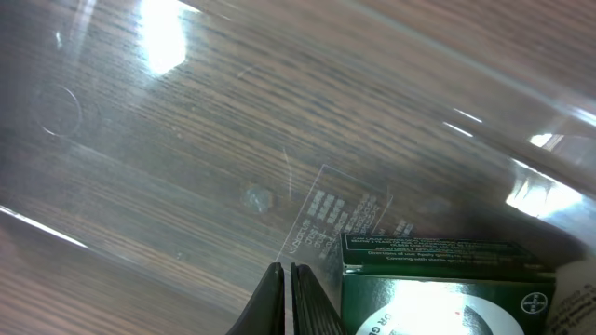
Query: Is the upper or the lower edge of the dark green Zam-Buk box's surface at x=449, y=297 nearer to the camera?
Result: Upper
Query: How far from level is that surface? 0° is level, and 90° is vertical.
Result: 1°
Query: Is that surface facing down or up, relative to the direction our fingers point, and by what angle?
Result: Up by 11°
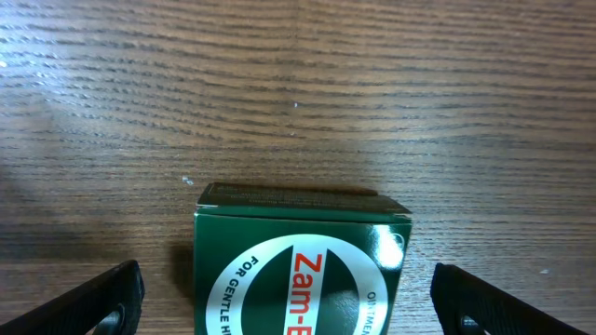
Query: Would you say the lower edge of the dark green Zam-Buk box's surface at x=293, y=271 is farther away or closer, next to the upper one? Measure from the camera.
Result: Farther away
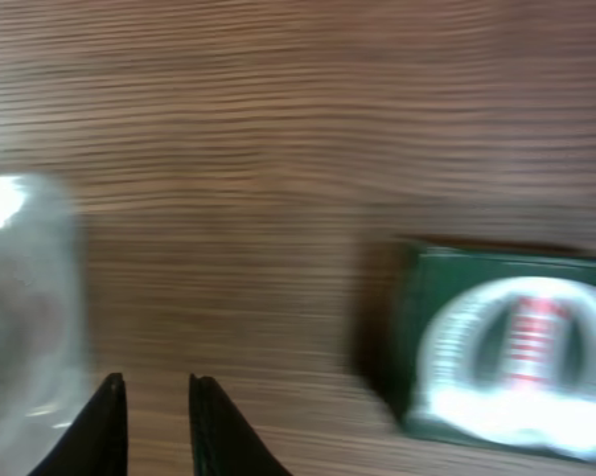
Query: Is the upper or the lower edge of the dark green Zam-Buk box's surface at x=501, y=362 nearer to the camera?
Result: Upper
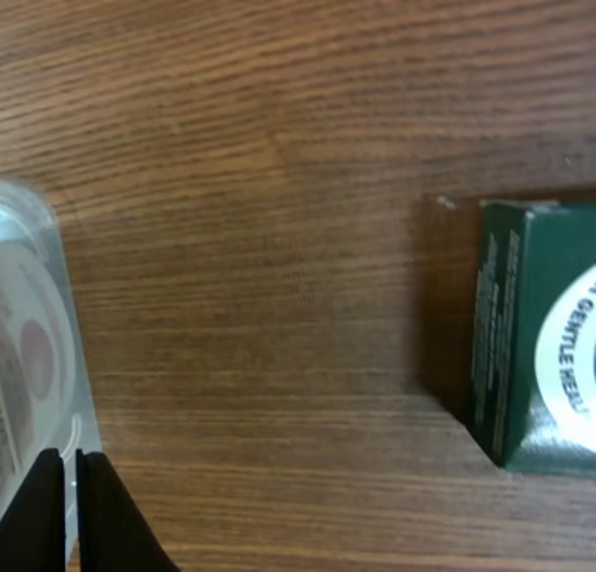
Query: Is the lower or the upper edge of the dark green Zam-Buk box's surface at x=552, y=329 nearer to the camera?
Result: Upper
